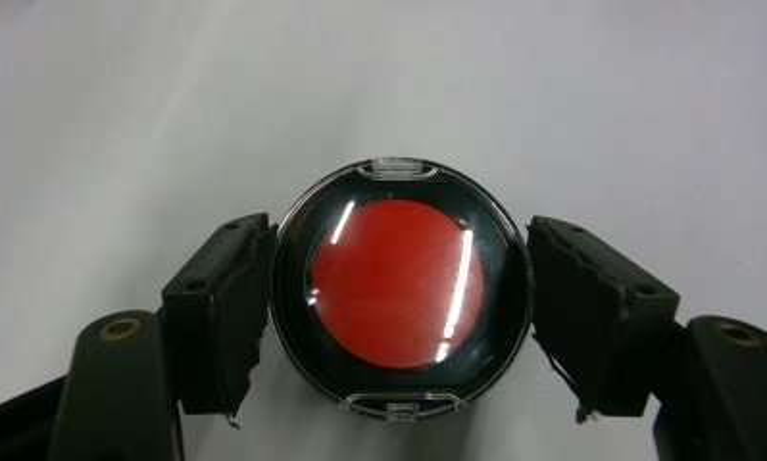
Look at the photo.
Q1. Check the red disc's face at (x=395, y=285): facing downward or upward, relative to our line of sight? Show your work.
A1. Normal (right, down, forward): x=0.07, y=-0.32, z=-0.95
Result: Upward.

